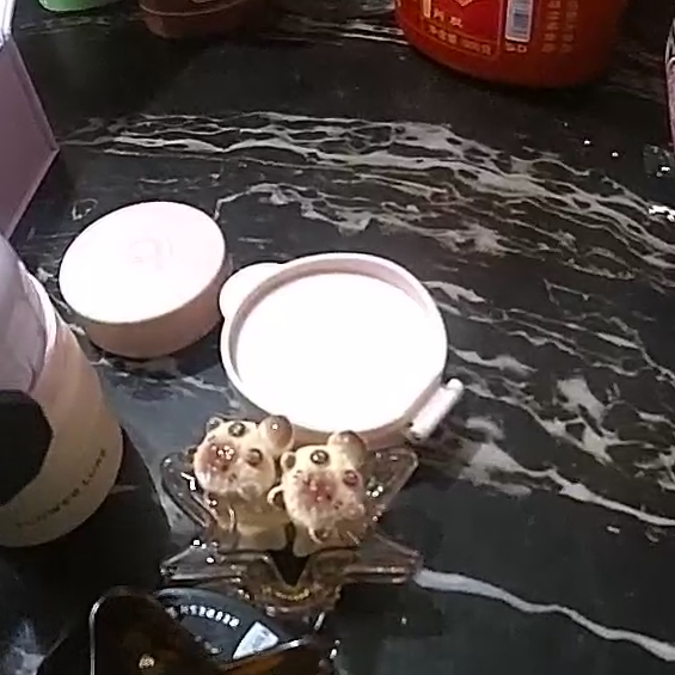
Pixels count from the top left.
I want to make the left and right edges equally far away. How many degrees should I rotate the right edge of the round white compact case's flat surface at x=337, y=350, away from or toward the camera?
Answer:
turn it away from the camera by 3 degrees
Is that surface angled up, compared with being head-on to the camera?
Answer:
yes
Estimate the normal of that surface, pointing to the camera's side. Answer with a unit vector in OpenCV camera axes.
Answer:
[-0.04, -0.64, -0.76]
